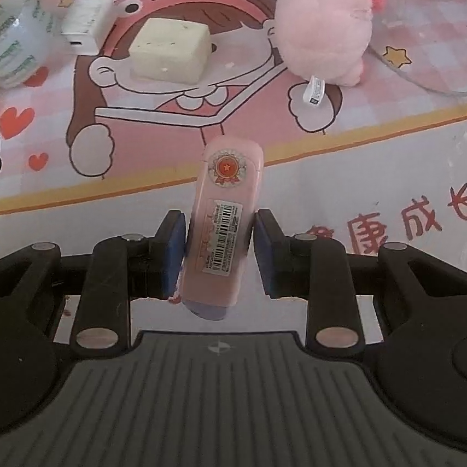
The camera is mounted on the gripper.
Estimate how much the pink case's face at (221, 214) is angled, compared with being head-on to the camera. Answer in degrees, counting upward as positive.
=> -5
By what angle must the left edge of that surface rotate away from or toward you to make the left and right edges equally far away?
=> turn it 4° toward me
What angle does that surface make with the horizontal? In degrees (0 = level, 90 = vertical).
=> 29°
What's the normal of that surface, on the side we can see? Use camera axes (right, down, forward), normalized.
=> x=-0.04, y=0.14, z=-0.99
